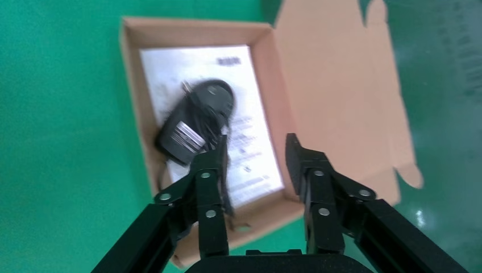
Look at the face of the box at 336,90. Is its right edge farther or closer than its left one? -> farther
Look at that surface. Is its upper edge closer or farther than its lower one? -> farther
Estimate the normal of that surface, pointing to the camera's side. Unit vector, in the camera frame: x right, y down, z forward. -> [0.41, -0.11, -0.91]
